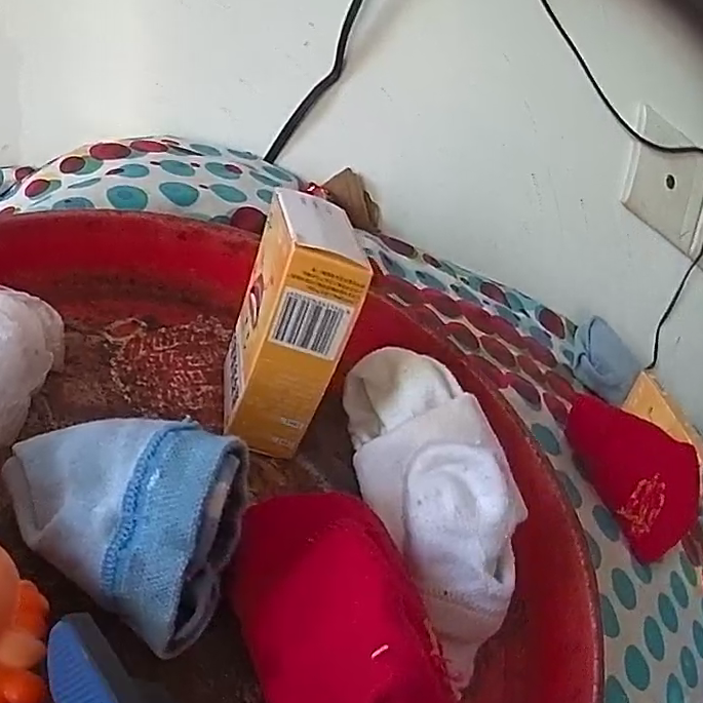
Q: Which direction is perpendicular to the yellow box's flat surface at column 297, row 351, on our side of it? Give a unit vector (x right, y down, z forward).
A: x=0.14, y=0.57, z=-0.81
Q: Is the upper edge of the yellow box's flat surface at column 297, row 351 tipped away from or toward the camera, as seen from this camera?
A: Toward the camera.
